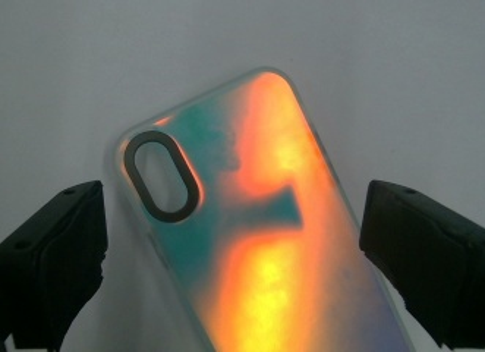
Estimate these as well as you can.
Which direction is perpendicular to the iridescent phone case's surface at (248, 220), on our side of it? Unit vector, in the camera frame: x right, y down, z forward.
(0.30, 0.01, -0.95)
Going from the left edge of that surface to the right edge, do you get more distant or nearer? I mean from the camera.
More distant.
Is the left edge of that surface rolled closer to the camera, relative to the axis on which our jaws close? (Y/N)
Y
